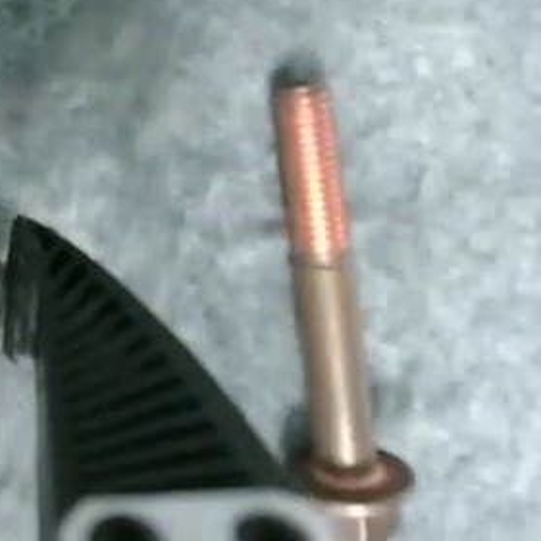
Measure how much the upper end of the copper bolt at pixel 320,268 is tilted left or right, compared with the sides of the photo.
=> 7° left
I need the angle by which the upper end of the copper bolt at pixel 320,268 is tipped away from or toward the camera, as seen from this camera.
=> 22° toward
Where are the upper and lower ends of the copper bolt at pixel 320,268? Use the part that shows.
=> 295,63 and 347,498
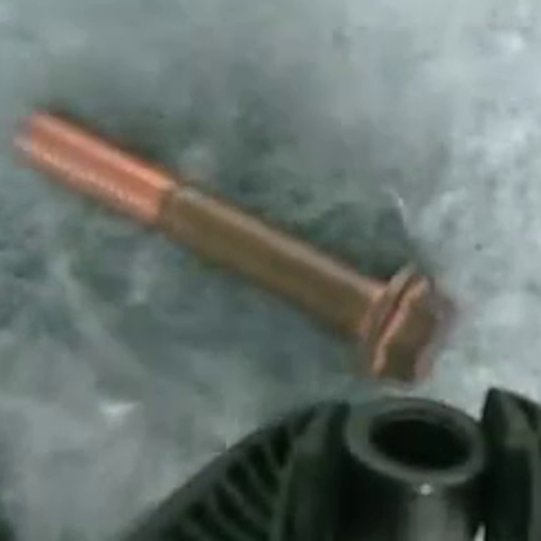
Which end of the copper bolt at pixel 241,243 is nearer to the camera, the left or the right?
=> Right
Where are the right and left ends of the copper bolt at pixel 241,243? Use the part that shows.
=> 440,346 and 21,130
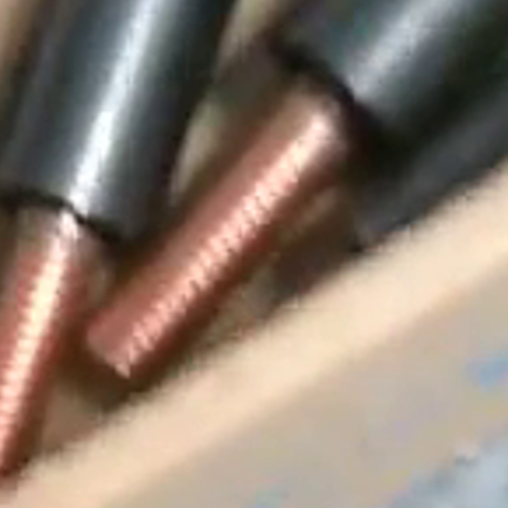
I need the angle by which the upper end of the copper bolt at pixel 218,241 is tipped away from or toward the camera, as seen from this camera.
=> 5° away
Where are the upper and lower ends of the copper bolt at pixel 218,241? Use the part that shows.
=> 339,104 and 104,369
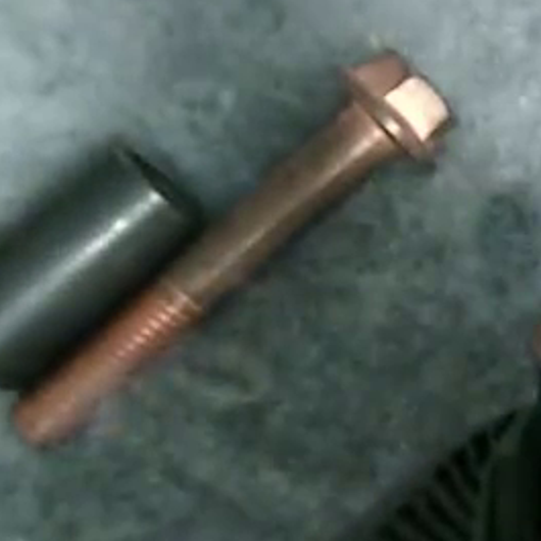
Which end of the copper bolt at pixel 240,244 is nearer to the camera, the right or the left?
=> Right
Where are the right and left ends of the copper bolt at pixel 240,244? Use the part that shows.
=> 426,80 and 25,437
